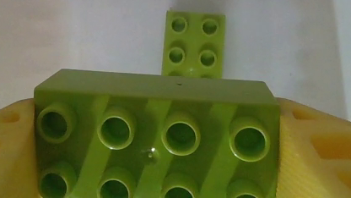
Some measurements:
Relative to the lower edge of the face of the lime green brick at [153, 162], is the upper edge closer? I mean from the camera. Yep.
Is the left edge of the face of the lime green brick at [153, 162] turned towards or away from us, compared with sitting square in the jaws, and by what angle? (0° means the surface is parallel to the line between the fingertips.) 4° away.
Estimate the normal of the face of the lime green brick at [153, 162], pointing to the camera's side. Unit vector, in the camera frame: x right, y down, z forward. x=0.01, y=0.37, z=-0.93
